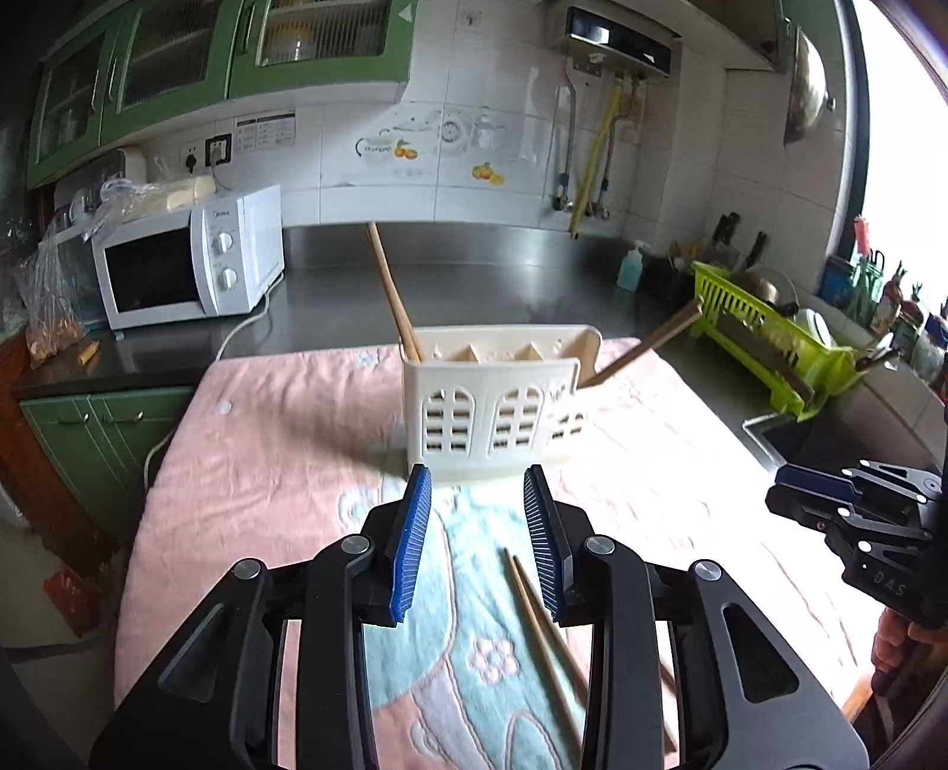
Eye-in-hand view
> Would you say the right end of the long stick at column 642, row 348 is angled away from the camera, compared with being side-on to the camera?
no
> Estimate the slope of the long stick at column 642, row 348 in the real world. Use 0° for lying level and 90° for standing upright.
56 deg
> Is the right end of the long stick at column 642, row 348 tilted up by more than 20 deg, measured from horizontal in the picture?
yes
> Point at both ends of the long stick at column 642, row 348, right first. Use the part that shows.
column 702, row 305 and column 580, row 390
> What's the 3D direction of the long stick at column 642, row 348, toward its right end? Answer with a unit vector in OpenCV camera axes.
x=0.57, y=-0.49, z=-0.66
